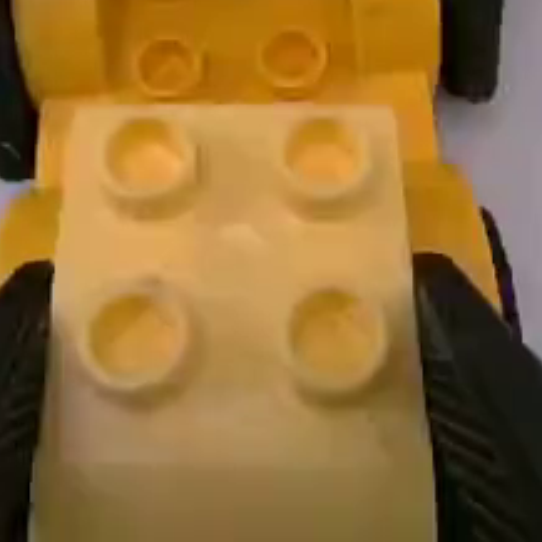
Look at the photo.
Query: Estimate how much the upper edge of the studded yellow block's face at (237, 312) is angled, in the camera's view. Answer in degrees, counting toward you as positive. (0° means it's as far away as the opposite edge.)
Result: -17
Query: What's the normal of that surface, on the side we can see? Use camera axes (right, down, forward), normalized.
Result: (0.02, -0.33, -0.94)
